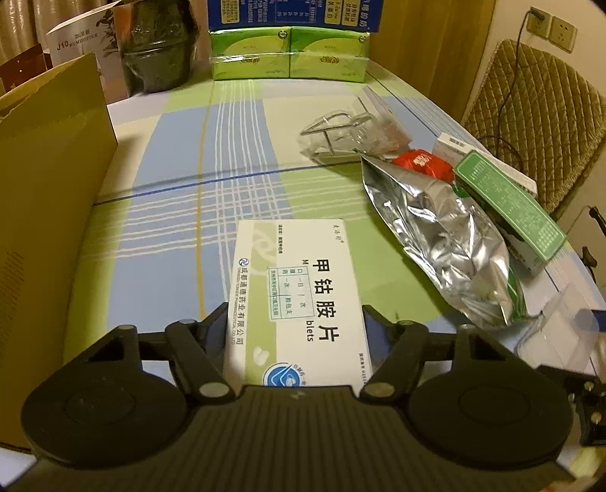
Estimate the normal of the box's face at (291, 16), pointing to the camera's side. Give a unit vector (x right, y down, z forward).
x=0.09, y=0.80, z=-0.60

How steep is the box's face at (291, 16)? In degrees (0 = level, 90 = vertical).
90°

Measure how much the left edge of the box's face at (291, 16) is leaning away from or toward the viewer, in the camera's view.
toward the viewer by 4°

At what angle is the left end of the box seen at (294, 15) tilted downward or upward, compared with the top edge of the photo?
0°

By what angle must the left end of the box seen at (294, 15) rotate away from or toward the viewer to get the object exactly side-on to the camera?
turn it away from the viewer by 4°

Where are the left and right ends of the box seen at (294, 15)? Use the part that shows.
(208, 22) and (380, 21)

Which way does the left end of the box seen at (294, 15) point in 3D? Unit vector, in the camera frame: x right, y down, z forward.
x=-1.00, y=0.06, z=-0.08

